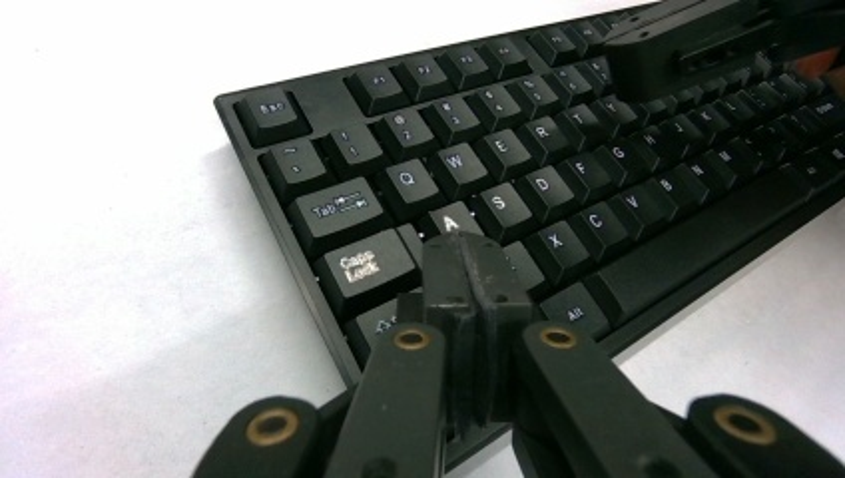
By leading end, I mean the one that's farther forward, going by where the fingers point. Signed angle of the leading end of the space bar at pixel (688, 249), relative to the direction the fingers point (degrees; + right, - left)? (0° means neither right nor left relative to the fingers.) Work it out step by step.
Ends: right (798, 180); left (598, 306)
Axis, left to right (right, down, forward): (0.84, -0.36, 0.40)
Fingers: (0.00, -0.30, 0.95)
Result: 60
